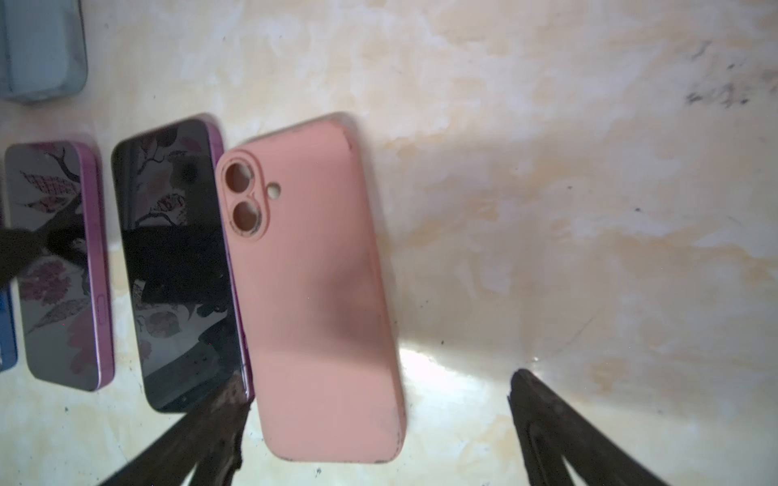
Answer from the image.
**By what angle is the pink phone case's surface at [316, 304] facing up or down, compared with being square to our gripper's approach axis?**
Up by 22°.

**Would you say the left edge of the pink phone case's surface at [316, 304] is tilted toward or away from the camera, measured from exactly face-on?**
Away.

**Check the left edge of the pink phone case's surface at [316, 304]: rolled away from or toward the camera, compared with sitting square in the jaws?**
Away.

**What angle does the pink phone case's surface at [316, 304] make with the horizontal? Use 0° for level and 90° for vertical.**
1°.

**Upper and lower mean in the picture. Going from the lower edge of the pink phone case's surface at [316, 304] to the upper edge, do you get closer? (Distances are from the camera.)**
Yep.

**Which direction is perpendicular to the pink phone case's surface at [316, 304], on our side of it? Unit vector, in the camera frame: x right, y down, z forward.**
(-0.21, 0.11, -0.97)

